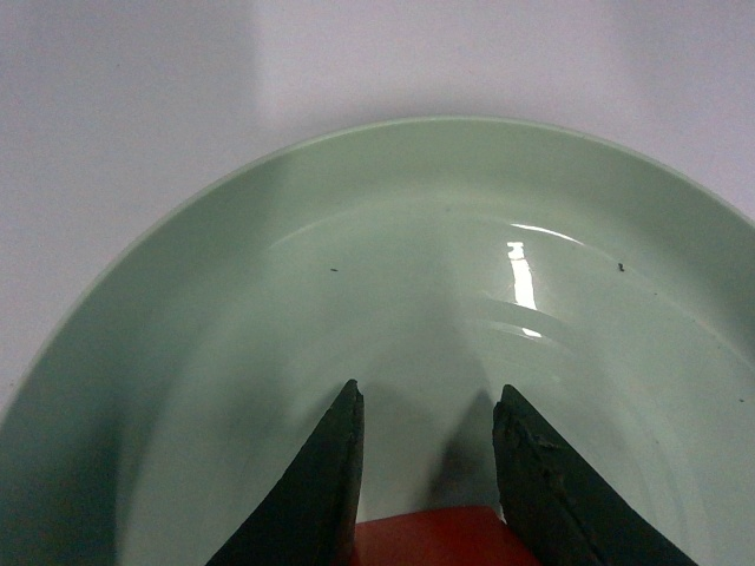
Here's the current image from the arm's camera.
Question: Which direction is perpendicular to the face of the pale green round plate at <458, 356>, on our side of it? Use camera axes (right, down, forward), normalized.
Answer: x=0.05, y=-0.16, z=-0.99

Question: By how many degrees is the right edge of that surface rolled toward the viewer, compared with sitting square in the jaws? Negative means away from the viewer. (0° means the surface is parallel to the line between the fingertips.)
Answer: -4

